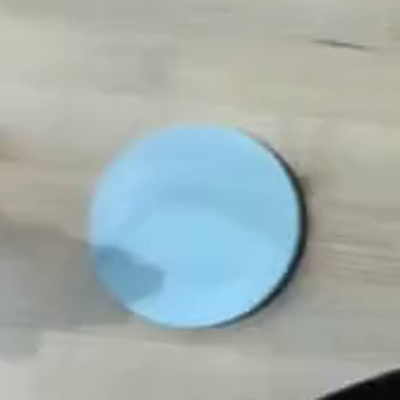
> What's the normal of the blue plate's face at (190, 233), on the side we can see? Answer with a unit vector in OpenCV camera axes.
x=-0.49, y=-0.18, z=-0.85
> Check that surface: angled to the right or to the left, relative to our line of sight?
to the left
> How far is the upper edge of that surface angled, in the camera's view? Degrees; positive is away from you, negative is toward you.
10
